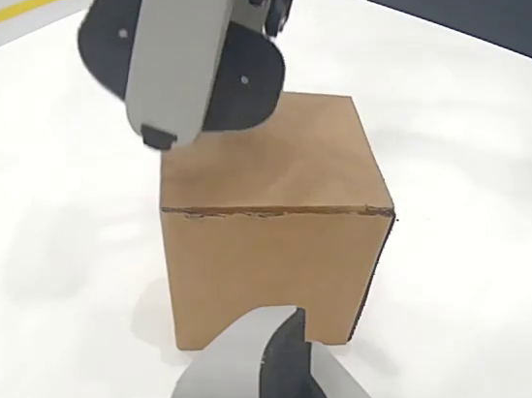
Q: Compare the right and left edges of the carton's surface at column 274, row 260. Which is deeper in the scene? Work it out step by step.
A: Normal (right, down, forward): (0.10, 0.55, -0.83)
Result: right
